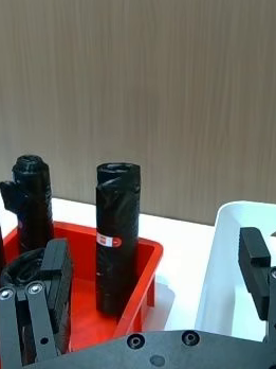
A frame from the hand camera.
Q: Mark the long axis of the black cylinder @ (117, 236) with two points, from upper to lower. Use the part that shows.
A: (121, 163) and (114, 315)
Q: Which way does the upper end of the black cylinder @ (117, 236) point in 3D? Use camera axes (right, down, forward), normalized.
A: (0.05, -0.94, -0.34)
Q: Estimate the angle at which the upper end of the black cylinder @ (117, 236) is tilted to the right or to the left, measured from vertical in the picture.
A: Right by 2 degrees.
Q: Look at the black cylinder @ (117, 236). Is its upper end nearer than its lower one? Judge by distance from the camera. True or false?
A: True.
